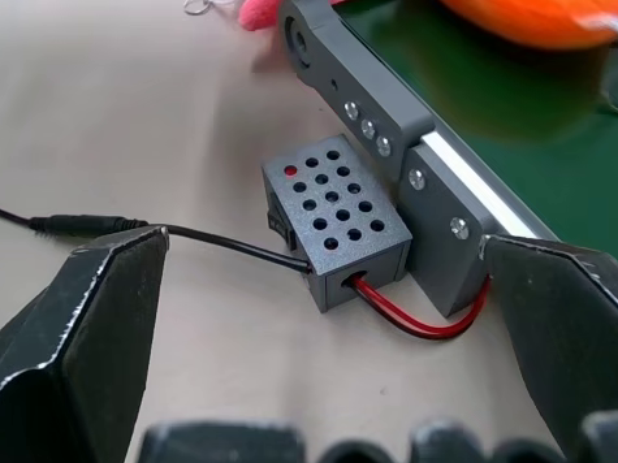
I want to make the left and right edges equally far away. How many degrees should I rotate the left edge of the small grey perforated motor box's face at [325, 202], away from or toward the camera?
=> turn it 2° away from the camera
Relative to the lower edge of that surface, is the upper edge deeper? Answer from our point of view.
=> yes
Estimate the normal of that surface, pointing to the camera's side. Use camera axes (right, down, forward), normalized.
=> (0.00, -0.54, -0.84)
